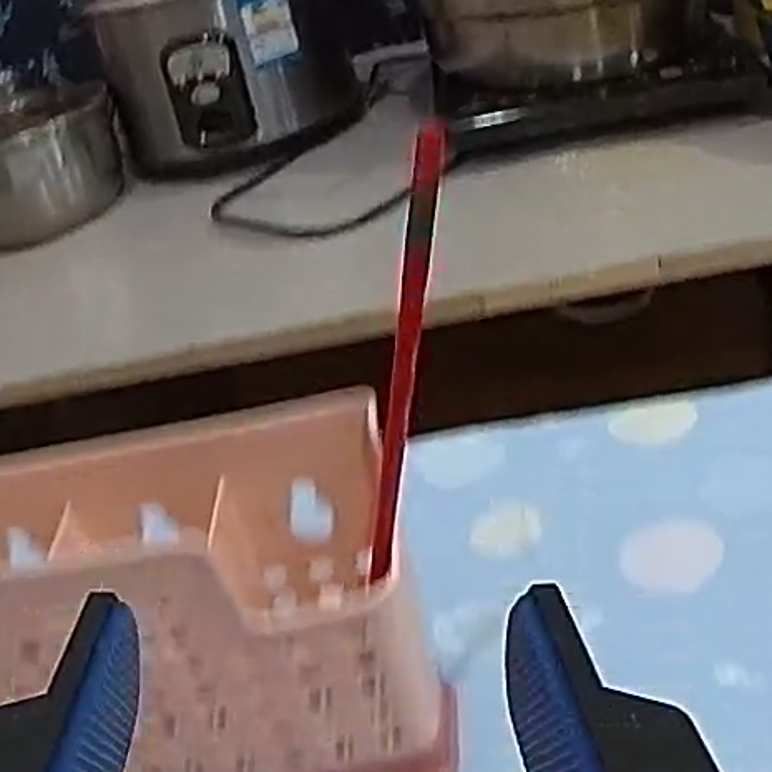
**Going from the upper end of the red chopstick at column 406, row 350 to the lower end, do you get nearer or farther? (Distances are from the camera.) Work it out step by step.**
Ends: lower column 375, row 582; upper column 433, row 118
Axis, upper to lower (right, down, forward): [-0.12, 0.96, 0.24]
Result: farther

